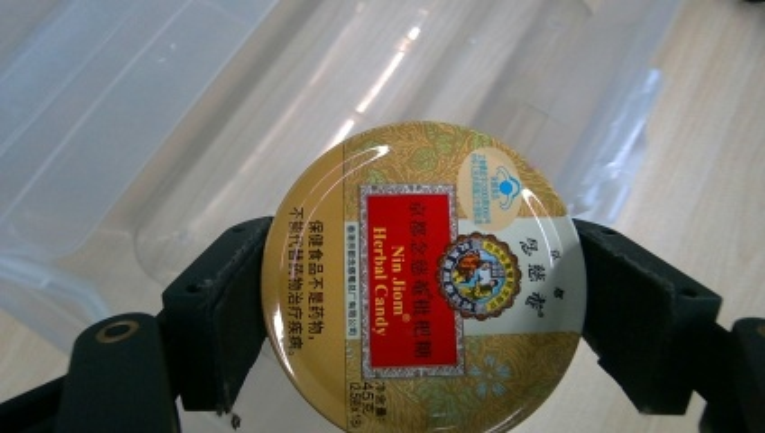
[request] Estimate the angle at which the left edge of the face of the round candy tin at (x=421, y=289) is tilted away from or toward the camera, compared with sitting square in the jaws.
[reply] 1 degree toward
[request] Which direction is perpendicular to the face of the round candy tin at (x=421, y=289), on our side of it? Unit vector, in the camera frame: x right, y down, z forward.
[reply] [0.01, -0.14, -0.99]
